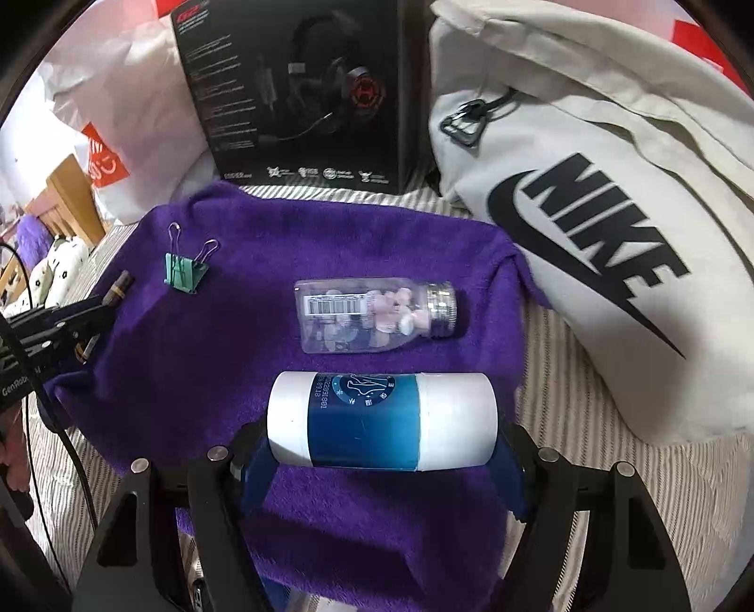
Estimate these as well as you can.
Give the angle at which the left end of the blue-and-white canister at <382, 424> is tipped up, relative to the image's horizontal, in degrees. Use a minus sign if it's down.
-1

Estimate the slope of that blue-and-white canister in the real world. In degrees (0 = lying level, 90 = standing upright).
3°.

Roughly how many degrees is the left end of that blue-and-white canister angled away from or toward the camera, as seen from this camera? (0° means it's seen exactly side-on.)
1° toward.

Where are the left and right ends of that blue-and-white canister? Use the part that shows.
<267, 419> and <497, 417>

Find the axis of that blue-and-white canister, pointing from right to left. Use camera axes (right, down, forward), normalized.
[-1.00, 0.01, 0.00]

